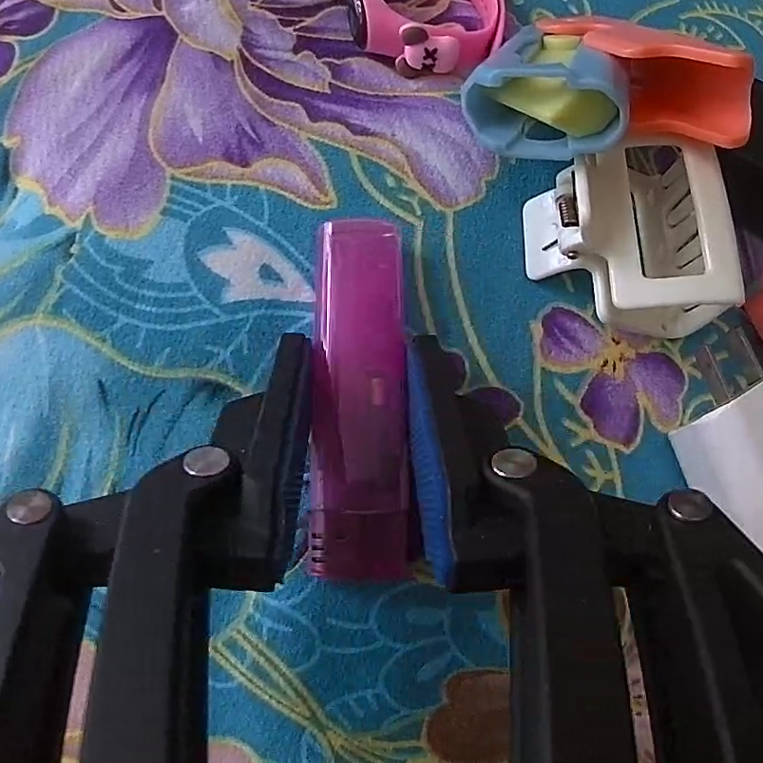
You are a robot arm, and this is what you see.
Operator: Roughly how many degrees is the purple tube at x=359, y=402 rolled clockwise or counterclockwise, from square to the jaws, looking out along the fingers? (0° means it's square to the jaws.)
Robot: 0°.
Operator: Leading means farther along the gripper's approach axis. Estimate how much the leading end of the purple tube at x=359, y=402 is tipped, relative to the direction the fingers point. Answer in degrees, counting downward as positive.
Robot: -47
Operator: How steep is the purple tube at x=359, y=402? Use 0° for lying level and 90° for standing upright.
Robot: 1°.
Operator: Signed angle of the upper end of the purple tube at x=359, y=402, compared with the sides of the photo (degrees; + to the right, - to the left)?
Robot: 0
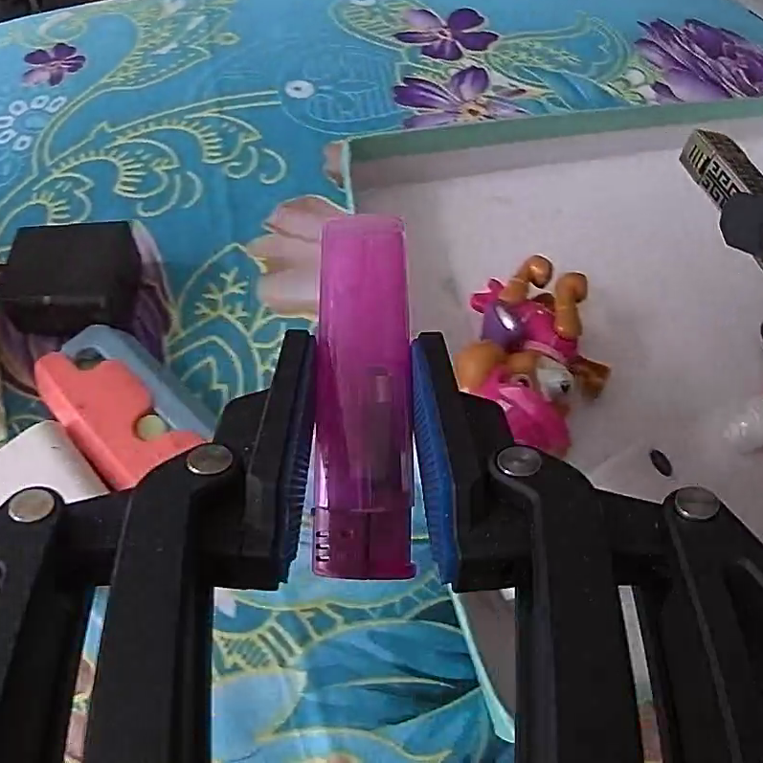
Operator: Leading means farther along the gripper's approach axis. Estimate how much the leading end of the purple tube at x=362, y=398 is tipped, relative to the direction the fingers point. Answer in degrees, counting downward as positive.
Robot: -41
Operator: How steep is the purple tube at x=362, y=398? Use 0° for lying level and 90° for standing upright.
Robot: 9°.
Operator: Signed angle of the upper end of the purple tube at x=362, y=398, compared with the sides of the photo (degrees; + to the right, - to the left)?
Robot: 2
